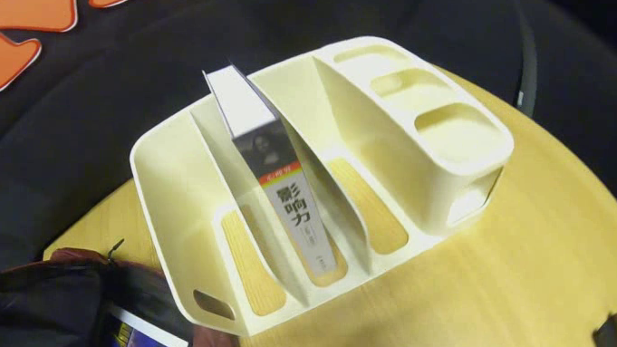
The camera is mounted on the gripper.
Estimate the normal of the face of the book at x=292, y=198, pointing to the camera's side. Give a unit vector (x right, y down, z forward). [0.37, 0.62, -0.70]
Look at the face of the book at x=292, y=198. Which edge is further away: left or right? right
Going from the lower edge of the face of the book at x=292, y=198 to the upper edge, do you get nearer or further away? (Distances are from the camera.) nearer
